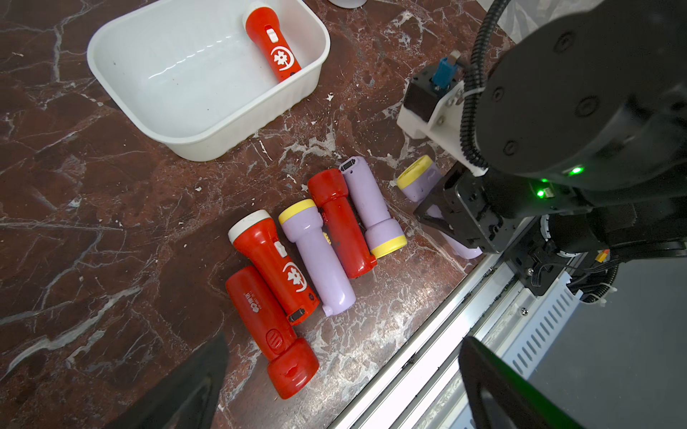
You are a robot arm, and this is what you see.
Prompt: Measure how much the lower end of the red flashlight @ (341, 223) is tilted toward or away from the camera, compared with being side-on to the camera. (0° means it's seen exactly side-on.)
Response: Toward by 5°.

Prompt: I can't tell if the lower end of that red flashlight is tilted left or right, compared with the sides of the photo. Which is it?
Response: Right.

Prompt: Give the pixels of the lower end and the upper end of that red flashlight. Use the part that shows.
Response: (361, 275) and (322, 171)

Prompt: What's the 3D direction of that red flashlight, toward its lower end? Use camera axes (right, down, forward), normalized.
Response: [0.37, 0.92, -0.11]

